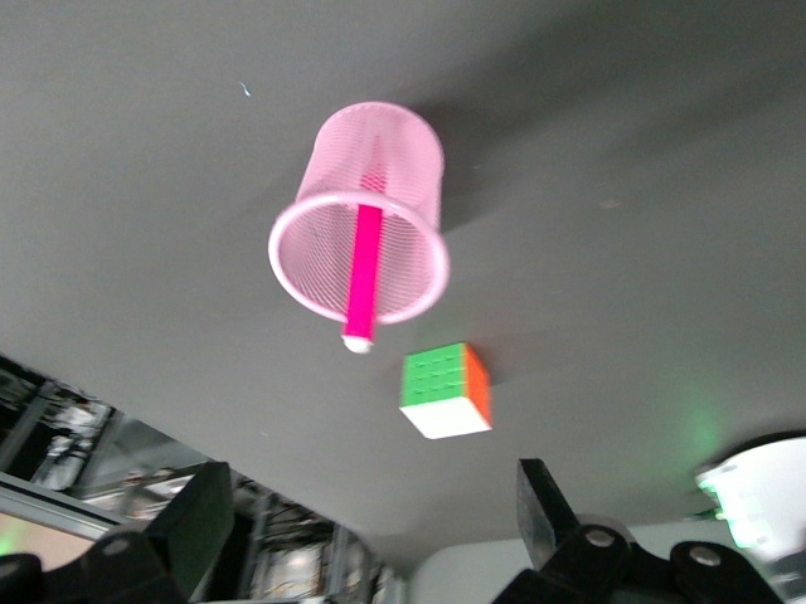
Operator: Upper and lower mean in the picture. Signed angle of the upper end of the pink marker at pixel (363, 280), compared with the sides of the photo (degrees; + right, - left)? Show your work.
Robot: Ends: upper (370, 206); lower (356, 353)
Result: 5
